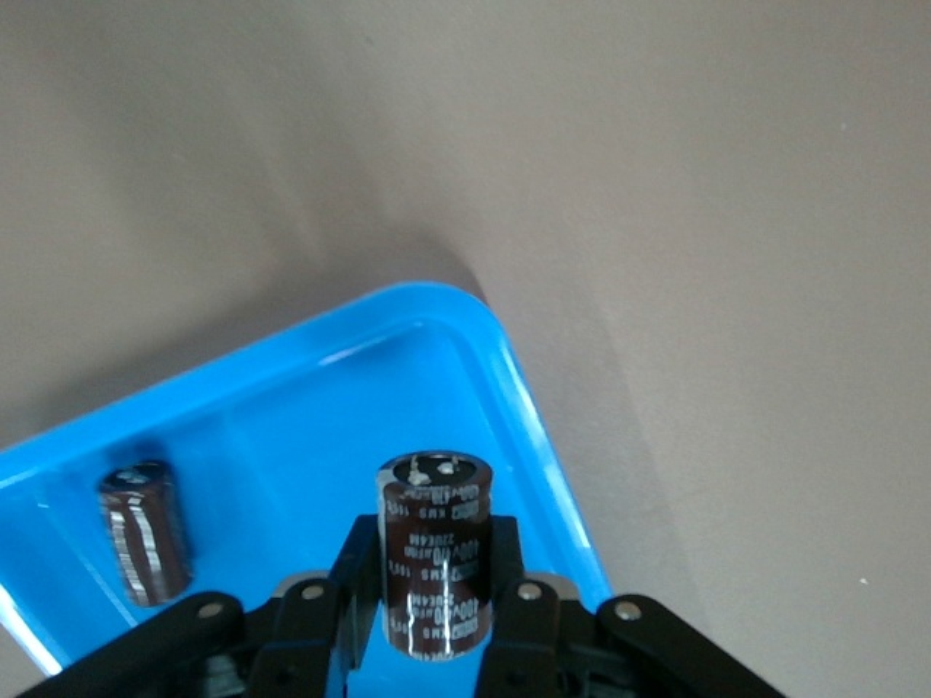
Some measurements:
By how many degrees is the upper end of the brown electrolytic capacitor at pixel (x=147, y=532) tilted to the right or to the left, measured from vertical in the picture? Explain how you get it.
Ends: upper (x=132, y=464); lower (x=162, y=603)
Result: To the left by 12°.
